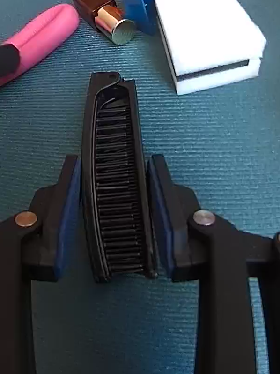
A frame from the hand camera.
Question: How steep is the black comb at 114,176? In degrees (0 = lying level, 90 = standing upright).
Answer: 0 degrees.

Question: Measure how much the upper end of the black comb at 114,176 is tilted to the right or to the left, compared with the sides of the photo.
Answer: Left by 4 degrees.

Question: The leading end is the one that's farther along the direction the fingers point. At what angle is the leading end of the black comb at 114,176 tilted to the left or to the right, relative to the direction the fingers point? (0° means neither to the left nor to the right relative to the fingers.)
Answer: Left by 5 degrees.

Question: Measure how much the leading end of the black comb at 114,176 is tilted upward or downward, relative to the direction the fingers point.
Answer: Up by 35 degrees.

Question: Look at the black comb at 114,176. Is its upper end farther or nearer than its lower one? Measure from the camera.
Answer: Farther.

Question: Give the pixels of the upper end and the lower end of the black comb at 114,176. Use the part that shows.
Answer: 107,71 and 122,280

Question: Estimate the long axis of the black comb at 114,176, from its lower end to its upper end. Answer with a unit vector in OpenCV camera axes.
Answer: x=-0.11, y=-0.93, z=0.34

